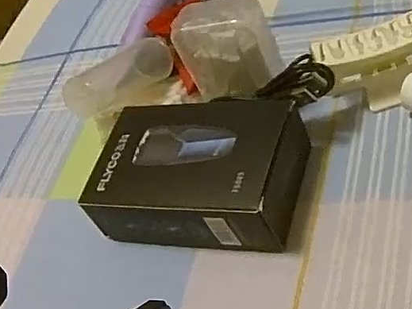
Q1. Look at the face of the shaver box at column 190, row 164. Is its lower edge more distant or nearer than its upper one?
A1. nearer

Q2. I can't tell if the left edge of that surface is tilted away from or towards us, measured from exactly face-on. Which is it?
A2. away

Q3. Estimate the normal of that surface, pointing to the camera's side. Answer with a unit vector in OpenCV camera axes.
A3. [-0.41, -0.60, -0.68]

